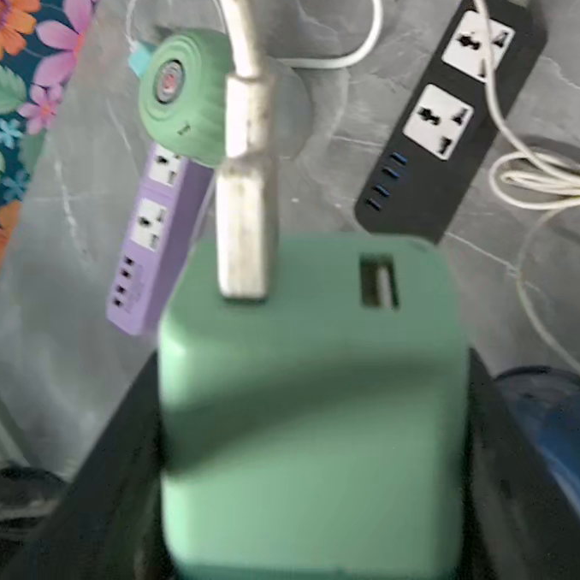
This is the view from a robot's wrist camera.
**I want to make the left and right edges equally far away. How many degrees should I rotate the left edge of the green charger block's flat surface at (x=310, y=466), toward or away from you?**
turn it toward me by 1°

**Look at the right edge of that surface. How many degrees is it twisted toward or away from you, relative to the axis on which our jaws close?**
toward by 2°

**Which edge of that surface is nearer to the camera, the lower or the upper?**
upper

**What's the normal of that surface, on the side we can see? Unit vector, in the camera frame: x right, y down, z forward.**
(-0.04, 0.49, -0.87)

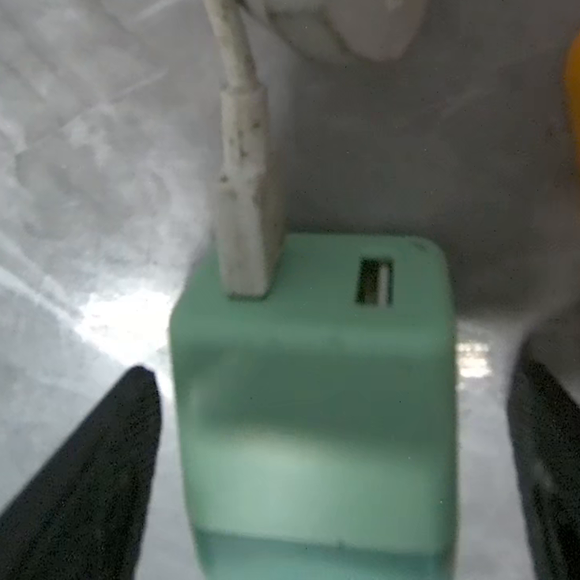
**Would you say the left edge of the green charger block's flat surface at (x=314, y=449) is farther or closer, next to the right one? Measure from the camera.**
farther

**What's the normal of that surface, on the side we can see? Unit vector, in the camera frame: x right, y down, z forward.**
(-0.18, 0.51, -0.84)

